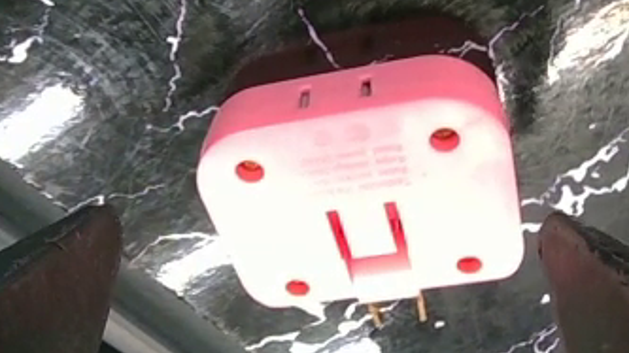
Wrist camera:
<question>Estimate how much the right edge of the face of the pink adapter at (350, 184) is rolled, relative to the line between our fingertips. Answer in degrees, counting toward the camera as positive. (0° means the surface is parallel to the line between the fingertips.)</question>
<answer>3</answer>
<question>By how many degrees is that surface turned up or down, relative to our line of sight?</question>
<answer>42 degrees down</answer>
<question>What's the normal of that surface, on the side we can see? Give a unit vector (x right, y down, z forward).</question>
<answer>x=-0.09, y=0.66, z=-0.75</answer>
